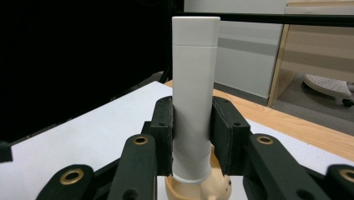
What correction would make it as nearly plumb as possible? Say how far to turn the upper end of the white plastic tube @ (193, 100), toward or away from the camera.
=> turn it toward the camera by 11 degrees
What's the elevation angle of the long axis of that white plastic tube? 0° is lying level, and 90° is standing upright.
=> 79 degrees
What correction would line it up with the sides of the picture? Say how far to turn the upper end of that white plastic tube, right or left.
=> turn it left by 1 degree
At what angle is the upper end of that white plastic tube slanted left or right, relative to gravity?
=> 0 degrees
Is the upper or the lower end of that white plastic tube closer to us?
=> upper
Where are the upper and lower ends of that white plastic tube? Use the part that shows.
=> (194, 16) and (192, 183)
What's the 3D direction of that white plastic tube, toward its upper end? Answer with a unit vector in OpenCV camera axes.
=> x=-0.02, y=-0.93, z=-0.36
